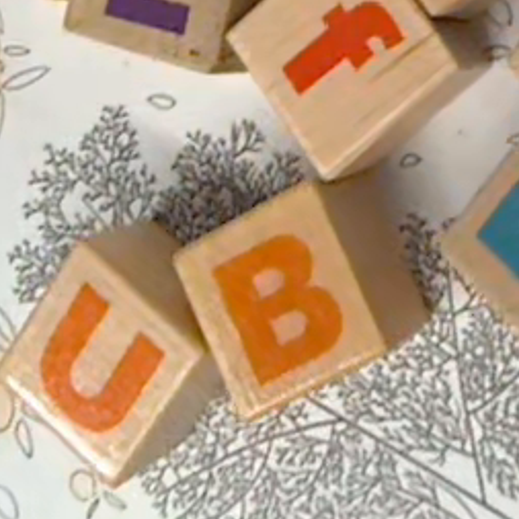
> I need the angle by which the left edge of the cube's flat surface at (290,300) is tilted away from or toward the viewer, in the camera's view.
19° away from the viewer
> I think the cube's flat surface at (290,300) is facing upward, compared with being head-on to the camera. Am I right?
no
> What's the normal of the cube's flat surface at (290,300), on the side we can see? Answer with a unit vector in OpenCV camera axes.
x=-0.34, y=0.12, z=-0.93
